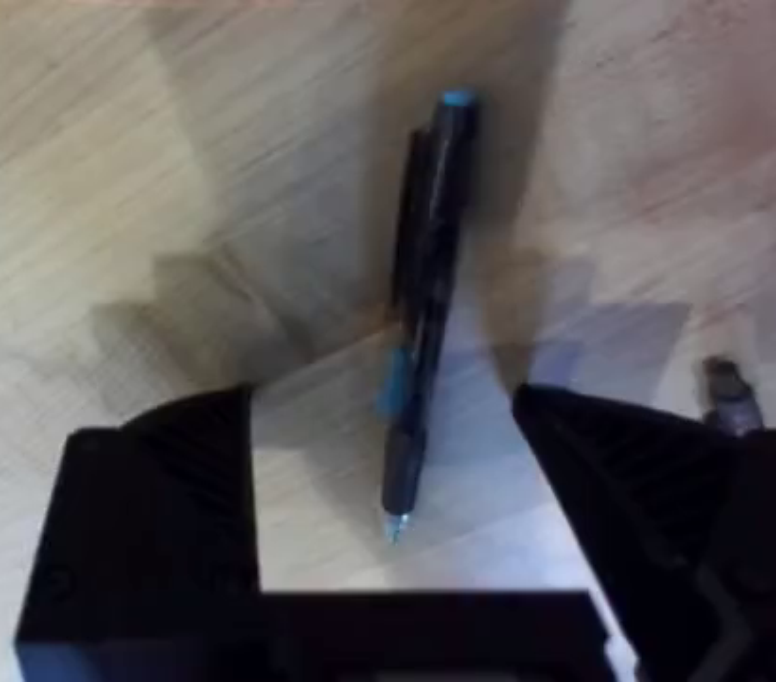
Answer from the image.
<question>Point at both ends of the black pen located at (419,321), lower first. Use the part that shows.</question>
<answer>(396,541) and (444,91)</answer>
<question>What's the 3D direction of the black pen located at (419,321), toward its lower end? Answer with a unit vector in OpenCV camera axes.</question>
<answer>(-0.07, 0.85, 0.52)</answer>
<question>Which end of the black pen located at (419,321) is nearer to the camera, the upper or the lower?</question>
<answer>the upper end</answer>
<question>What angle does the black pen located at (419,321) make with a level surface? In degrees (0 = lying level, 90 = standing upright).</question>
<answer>1°</answer>
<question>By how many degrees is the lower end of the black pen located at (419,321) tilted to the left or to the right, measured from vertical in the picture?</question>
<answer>6° to the left</answer>
